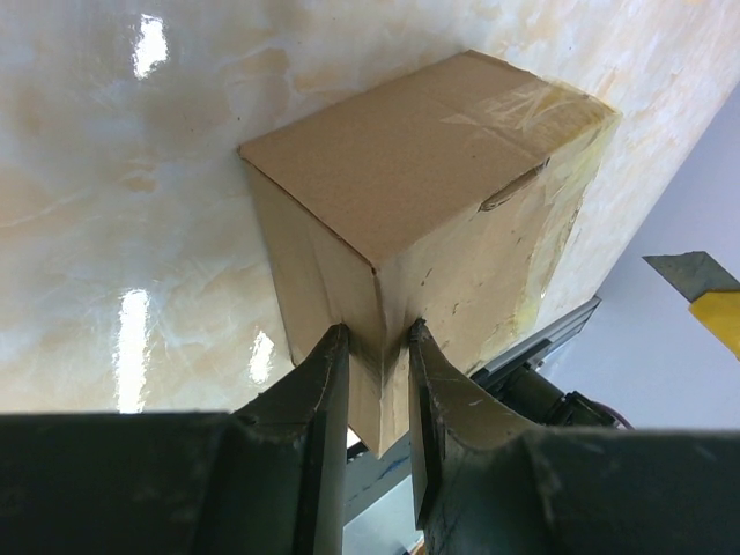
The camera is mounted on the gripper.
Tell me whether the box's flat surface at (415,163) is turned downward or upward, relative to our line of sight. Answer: Up
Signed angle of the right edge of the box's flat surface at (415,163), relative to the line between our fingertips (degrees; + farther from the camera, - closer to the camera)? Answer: 3
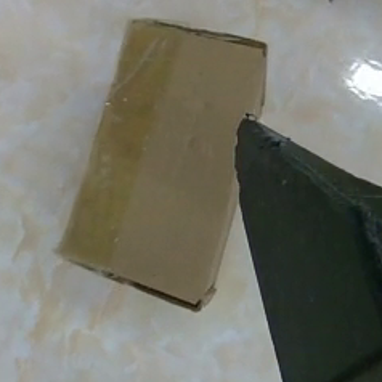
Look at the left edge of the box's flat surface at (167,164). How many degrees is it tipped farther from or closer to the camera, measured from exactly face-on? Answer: 6 deg farther
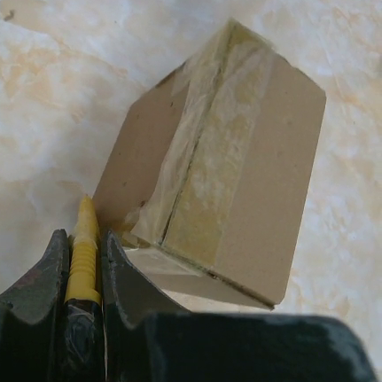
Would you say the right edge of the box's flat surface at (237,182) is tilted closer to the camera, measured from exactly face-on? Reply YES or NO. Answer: NO
